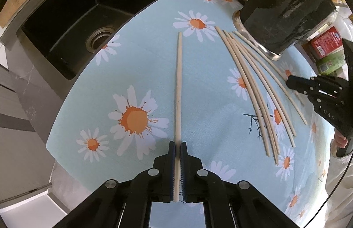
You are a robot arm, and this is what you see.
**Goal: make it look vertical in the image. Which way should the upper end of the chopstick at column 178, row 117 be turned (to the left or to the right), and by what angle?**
turn it to the left by 1 degree

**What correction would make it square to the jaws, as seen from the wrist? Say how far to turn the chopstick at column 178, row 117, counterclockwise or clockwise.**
turn it counterclockwise by 1 degree

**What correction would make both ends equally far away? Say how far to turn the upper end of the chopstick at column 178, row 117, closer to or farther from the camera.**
turn it closer to the camera by 13 degrees

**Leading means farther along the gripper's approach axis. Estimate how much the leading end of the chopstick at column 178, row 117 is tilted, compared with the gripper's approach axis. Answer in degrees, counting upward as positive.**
64

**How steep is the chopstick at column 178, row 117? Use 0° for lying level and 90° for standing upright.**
0 degrees

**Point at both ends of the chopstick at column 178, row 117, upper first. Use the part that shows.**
column 180, row 32 and column 176, row 201

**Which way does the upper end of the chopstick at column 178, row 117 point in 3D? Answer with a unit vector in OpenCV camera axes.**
(0.02, -0.98, 0.17)

